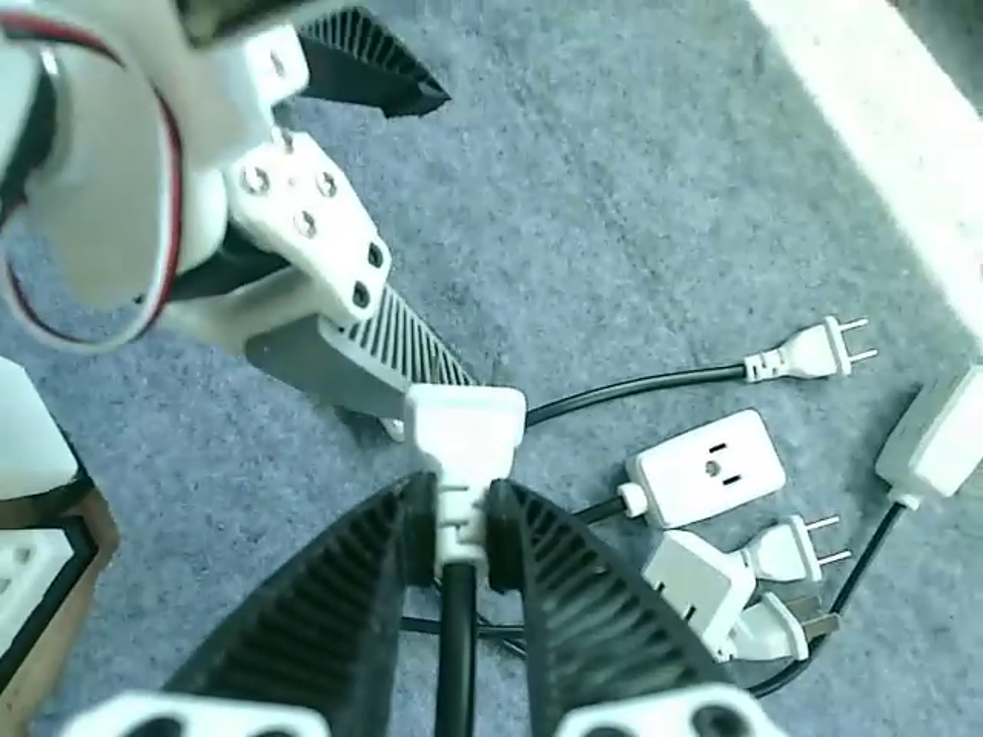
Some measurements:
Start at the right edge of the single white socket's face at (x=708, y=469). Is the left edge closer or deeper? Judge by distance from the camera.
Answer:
Closer.
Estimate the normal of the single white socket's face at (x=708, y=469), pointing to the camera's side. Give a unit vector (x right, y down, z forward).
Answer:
(0.07, -0.23, -0.97)
